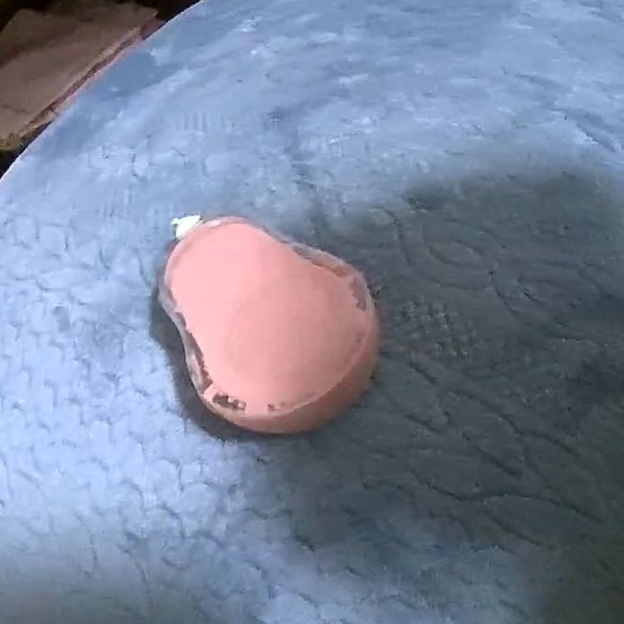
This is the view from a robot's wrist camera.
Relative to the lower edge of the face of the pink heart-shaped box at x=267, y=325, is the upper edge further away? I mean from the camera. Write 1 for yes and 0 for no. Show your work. Normal (right, down, forward): [-0.25, -0.52, -0.82]
Result: 1
